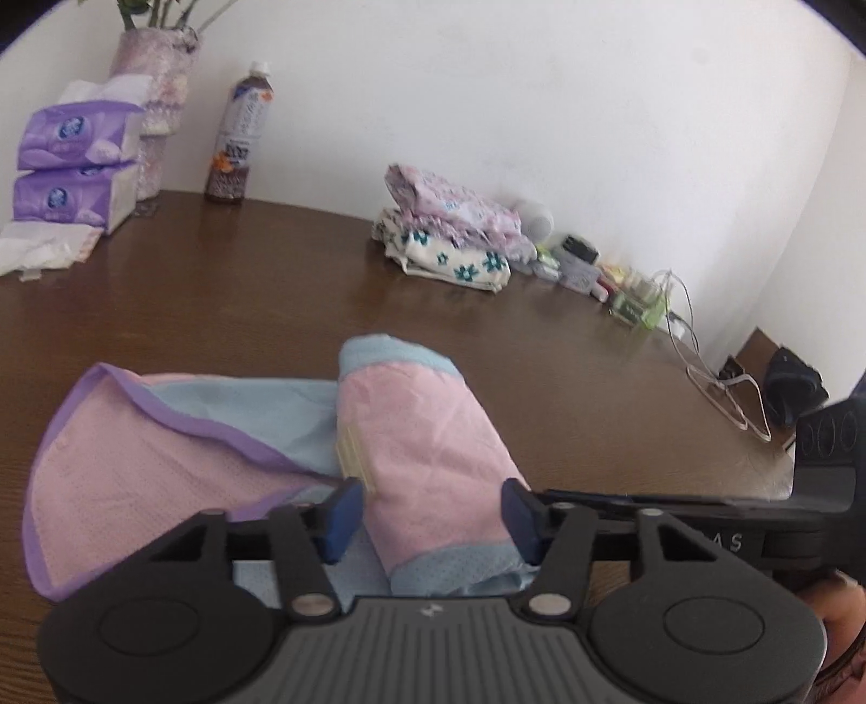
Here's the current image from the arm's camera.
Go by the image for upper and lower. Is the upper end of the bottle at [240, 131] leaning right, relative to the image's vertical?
yes
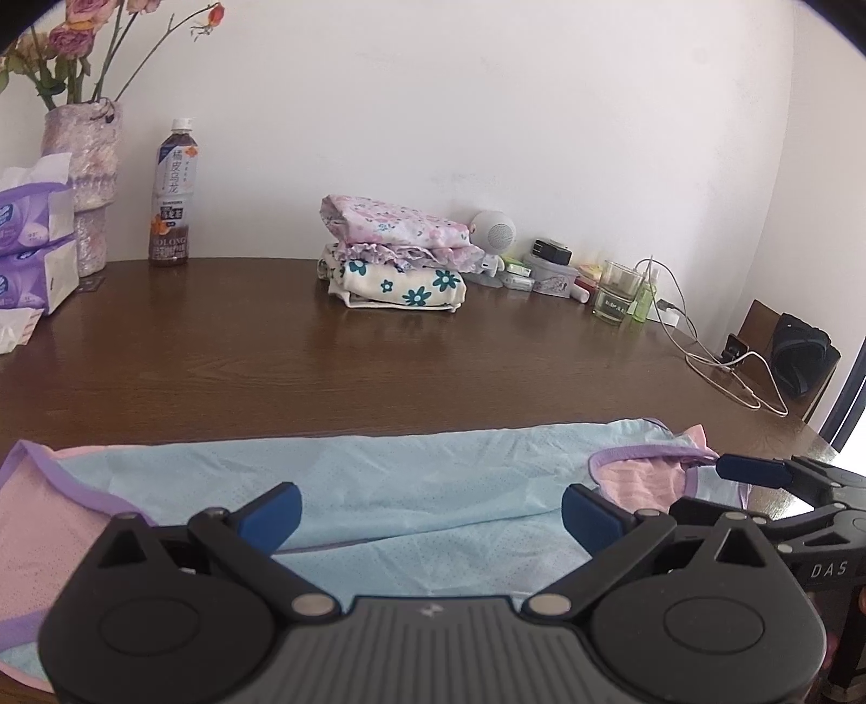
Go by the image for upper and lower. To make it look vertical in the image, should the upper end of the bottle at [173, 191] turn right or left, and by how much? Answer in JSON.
{"turn": "left", "degrees": 7}
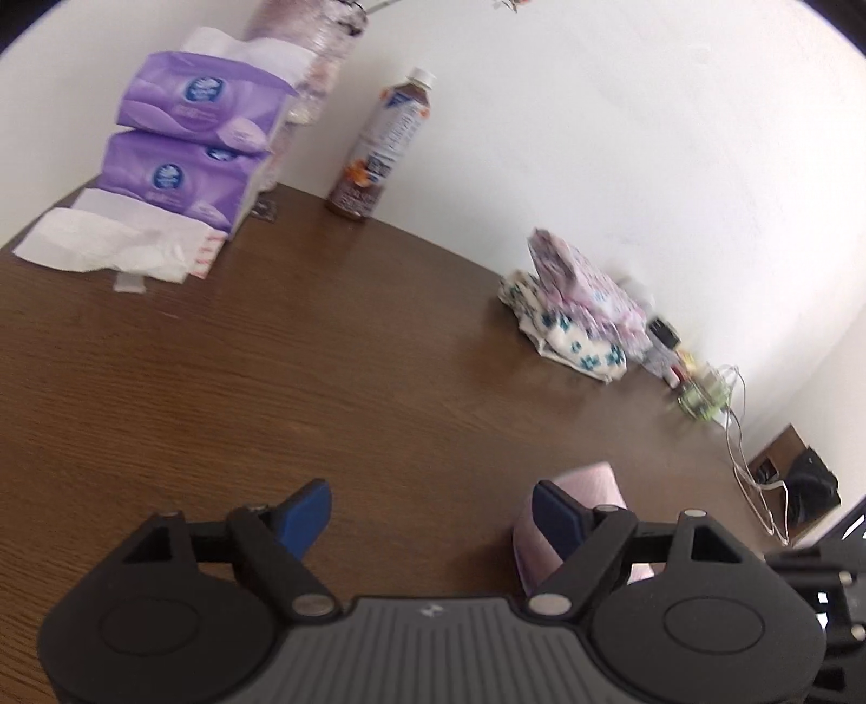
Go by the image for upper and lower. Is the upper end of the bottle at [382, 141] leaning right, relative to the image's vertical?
yes
